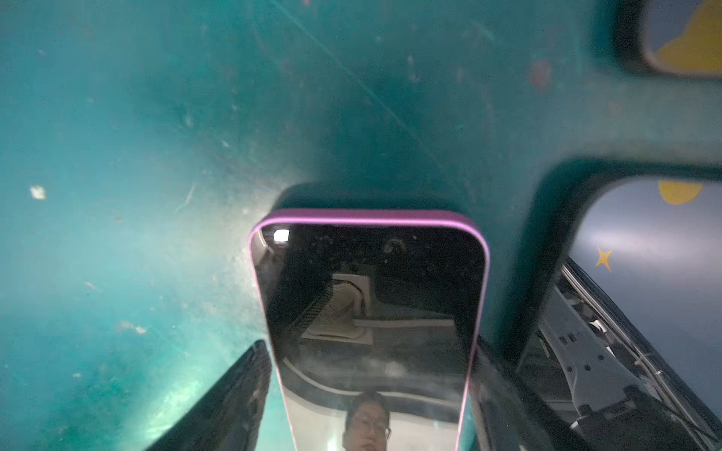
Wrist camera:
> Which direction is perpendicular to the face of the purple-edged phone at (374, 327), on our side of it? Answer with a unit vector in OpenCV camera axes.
(-0.08, 0.39, -0.92)
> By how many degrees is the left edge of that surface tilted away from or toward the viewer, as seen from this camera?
3 deg away
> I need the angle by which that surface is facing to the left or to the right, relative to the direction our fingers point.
5 deg left
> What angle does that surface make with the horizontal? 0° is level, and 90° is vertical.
3 deg
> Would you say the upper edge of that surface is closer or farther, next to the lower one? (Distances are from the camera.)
closer
